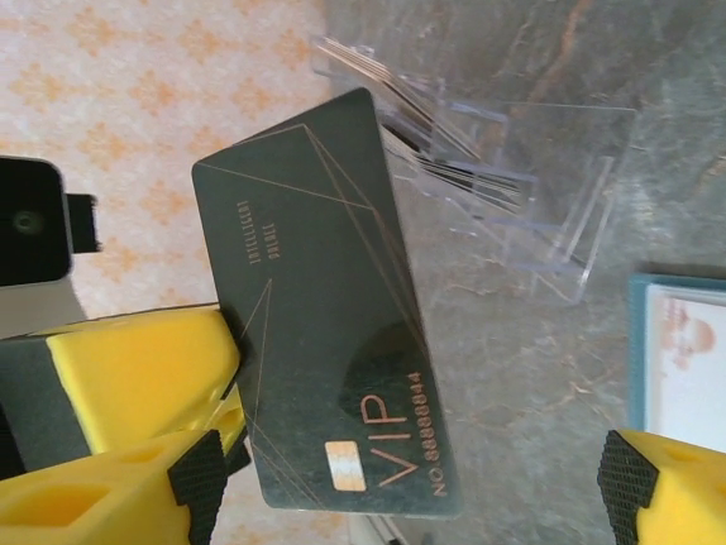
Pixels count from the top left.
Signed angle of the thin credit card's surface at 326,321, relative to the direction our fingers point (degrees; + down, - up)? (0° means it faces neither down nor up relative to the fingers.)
-19
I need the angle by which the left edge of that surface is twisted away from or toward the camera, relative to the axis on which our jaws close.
away by 28 deg
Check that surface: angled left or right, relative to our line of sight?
left
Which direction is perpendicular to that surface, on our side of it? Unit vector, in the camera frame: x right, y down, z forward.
(-0.55, 0.11, -0.83)
